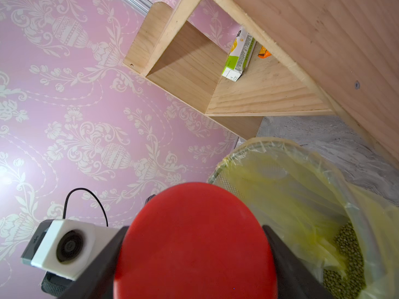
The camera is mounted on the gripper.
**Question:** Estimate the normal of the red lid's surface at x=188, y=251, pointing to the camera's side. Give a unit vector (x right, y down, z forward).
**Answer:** x=0.04, y=-0.47, z=-0.88

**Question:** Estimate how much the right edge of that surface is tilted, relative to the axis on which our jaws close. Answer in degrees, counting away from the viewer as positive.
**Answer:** 1

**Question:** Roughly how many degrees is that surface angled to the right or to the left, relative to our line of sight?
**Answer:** 0°.

